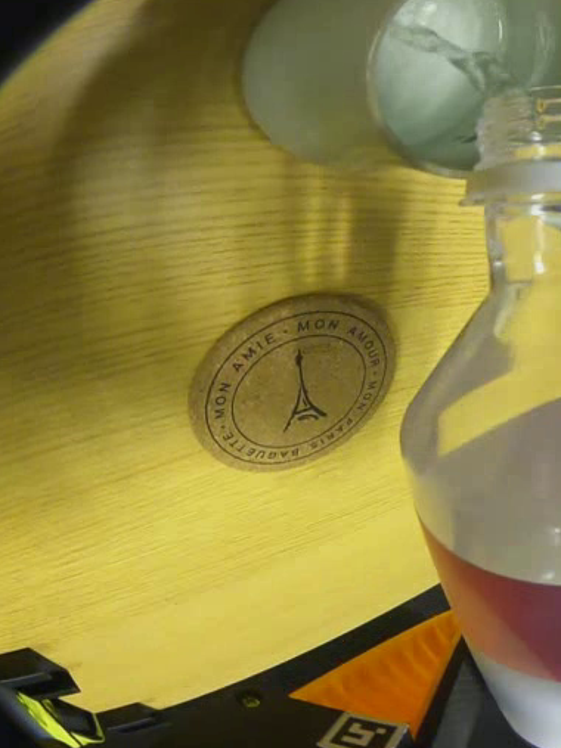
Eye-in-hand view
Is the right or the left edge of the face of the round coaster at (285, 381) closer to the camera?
The left edge
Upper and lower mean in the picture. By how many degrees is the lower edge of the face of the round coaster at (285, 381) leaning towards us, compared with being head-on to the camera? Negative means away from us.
-38
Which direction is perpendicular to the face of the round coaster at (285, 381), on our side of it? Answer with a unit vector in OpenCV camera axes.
(0.30, 0.58, -0.76)
